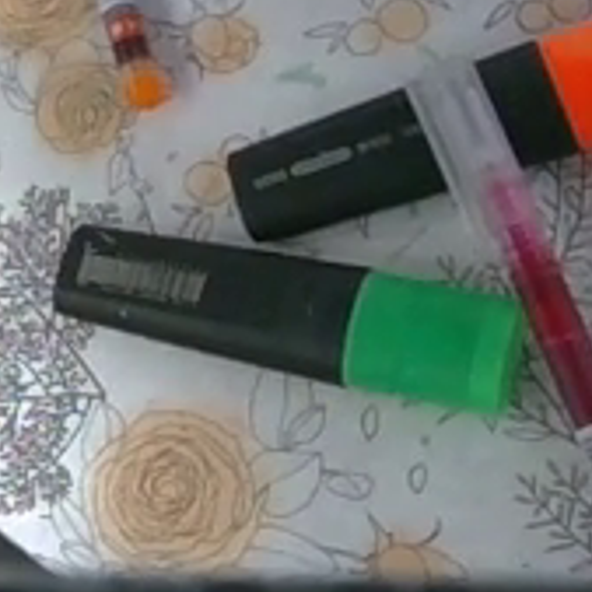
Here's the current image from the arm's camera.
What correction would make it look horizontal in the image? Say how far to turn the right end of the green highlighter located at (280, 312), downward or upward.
Turn it 12 degrees up
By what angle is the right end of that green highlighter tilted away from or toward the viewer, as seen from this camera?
21 degrees toward
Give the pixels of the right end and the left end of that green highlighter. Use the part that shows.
(524, 362) and (58, 266)
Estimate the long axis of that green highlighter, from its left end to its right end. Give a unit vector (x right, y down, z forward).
[0.92, 0.18, -0.34]
